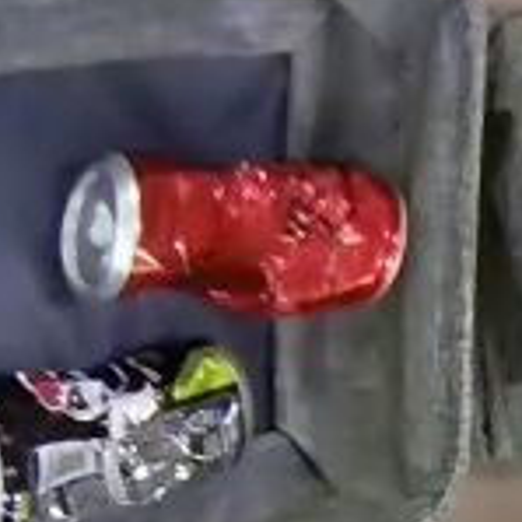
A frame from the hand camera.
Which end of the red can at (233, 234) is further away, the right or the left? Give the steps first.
Ends: left (62, 230); right (405, 247)
Axis, right to left (right, down, forward): (-0.85, -0.08, -0.53)
Result: right
